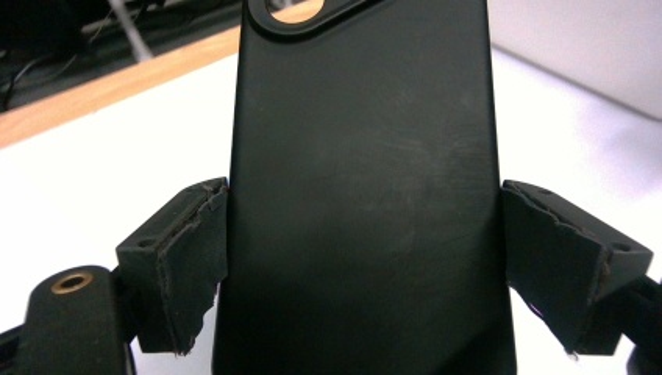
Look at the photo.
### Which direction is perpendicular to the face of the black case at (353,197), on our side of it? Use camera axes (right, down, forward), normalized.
[-0.08, -0.15, -0.99]

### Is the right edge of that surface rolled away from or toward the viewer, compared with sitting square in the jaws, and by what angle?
Toward by 5°

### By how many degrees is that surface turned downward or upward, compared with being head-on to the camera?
Up by 7°

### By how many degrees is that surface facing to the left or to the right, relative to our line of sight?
Left by 1°

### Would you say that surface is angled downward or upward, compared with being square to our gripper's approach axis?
Up

